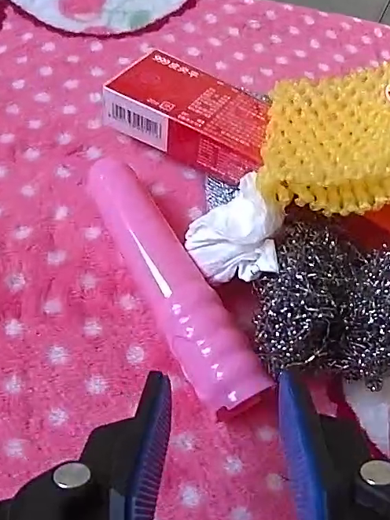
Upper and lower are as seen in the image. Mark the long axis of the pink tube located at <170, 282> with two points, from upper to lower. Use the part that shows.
<101, 158> and <241, 405>
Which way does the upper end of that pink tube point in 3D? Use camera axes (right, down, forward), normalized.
[-0.46, -0.75, 0.47]
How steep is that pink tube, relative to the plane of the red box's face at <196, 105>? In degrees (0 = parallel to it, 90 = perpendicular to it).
3°.
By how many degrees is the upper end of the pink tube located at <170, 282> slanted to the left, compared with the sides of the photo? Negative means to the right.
30
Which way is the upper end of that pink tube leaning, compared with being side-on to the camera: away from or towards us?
Away.
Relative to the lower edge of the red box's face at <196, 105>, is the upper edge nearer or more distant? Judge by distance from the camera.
More distant.
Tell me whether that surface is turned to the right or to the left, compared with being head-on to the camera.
Right.
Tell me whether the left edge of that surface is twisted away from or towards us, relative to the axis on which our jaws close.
Towards.
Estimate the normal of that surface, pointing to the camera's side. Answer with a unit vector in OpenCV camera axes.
[0.16, -0.53, -0.83]
